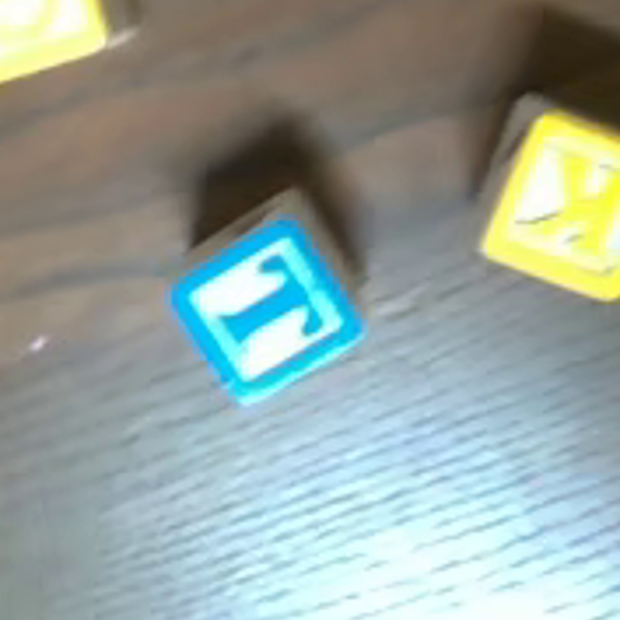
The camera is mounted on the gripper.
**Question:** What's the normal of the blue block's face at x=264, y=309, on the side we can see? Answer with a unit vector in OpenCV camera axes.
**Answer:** [-0.04, 0.28, -0.96]

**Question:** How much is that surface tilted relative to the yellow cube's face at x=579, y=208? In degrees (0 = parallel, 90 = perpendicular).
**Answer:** 2°

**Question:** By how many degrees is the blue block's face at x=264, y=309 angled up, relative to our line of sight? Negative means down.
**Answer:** -16

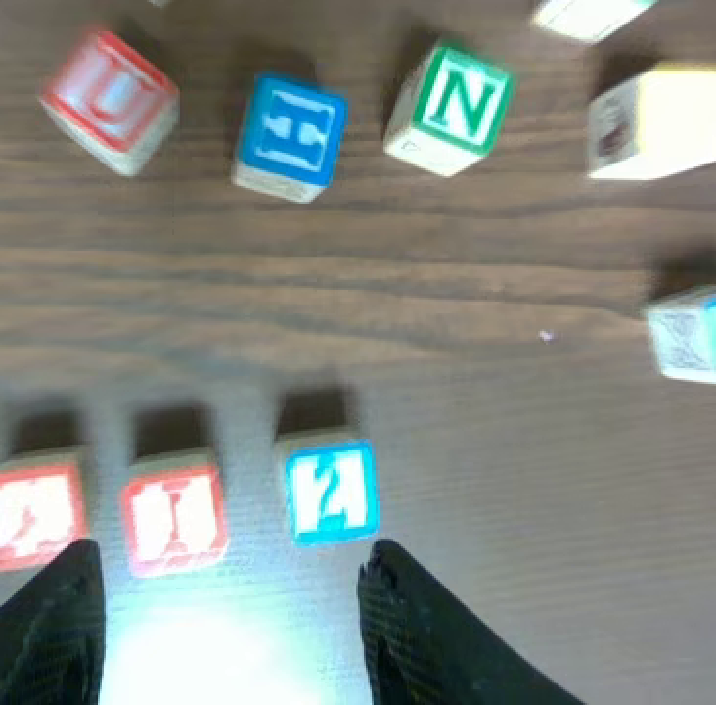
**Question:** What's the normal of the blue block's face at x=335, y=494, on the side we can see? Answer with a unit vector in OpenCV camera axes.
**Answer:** [0.27, 0.04, -0.96]

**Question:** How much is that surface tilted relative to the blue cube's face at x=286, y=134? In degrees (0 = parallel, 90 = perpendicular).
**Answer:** 1°

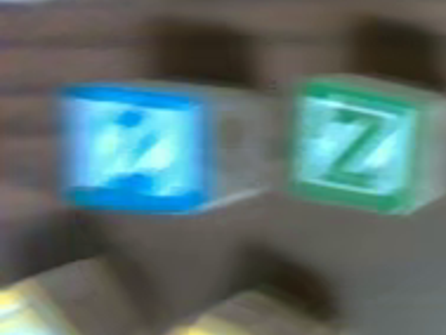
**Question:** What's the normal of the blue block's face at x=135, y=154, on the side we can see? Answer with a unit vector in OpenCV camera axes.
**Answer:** [-0.51, 0.14, -0.85]

